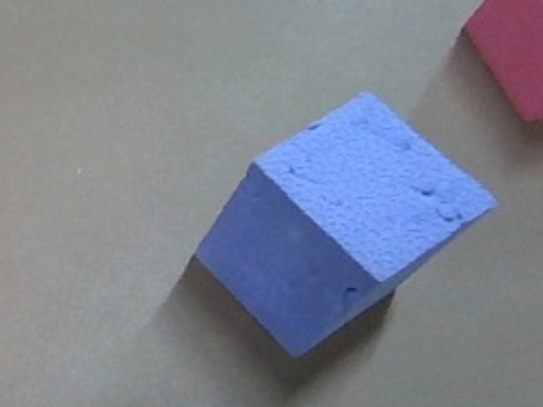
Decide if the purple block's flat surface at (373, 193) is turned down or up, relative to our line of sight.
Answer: Up.
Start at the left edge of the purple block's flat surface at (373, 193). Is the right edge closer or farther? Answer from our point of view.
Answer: Farther.
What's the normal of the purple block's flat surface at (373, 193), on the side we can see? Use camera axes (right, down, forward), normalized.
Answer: (0.37, -0.55, -0.75)
